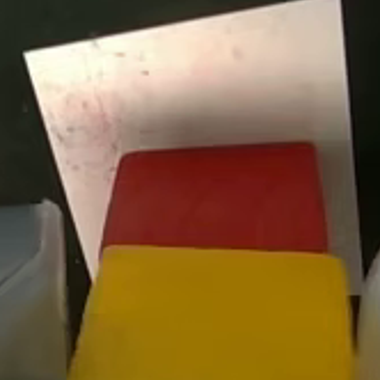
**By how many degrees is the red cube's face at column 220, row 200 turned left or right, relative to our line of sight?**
Left by 6 degrees.

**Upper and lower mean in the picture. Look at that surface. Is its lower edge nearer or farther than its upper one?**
Nearer.

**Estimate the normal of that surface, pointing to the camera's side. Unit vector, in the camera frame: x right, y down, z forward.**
x=-0.08, y=-0.86, z=-0.51

